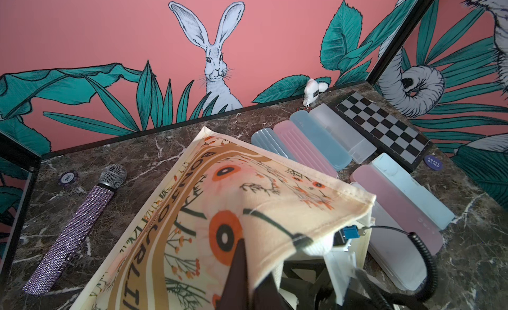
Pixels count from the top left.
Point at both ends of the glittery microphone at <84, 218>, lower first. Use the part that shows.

<32, 294> and <120, 165>

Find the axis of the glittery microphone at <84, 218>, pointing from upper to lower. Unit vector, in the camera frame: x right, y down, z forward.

(-0.24, 0.84, -0.49)

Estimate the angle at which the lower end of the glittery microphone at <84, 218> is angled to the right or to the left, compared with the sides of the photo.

To the left by 34 degrees

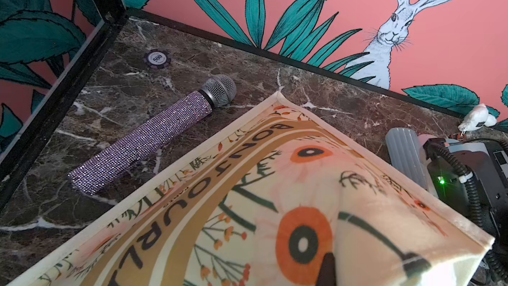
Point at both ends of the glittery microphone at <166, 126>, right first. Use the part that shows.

<232, 80> and <77, 187>

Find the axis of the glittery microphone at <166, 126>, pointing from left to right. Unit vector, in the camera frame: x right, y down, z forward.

(0.72, -0.64, 0.28)

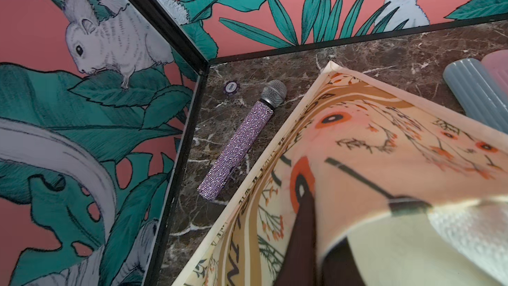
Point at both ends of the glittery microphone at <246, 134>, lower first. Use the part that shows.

<202, 196> and <282, 82>

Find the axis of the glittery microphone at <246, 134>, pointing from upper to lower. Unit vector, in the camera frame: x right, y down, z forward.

(-0.57, 0.82, -0.02)

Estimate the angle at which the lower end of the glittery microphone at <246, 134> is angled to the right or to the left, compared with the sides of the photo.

To the left by 35 degrees

